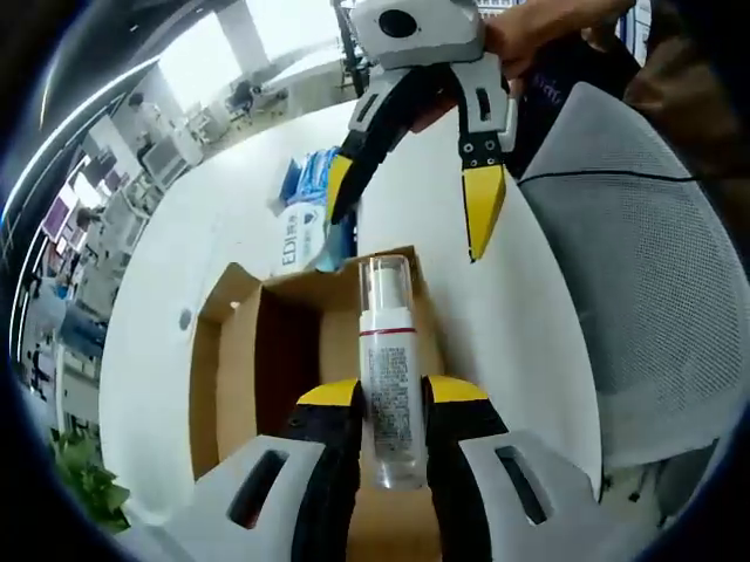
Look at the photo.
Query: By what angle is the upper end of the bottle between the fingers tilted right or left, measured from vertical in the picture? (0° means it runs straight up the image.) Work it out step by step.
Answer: Ends: upper (x=385, y=256); lower (x=394, y=490)
Result: left by 2 deg
